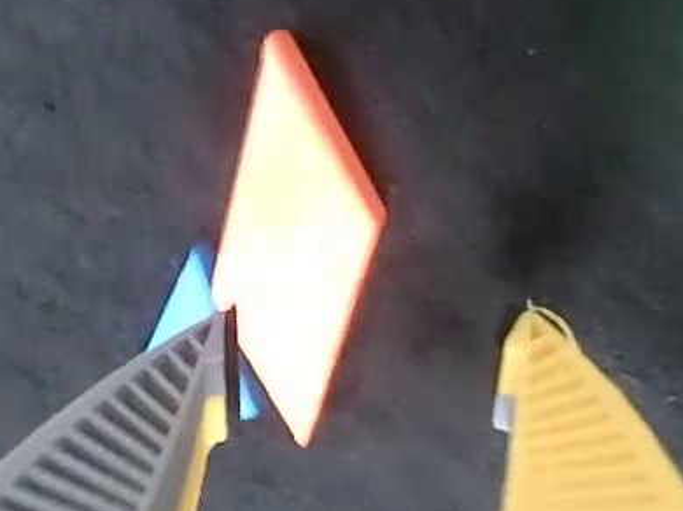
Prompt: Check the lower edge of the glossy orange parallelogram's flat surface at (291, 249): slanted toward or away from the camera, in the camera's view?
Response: away

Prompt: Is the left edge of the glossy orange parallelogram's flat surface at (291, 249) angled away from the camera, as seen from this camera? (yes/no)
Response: yes

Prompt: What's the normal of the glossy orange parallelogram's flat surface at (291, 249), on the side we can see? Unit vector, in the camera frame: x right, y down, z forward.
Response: [-0.27, 0.40, -0.87]

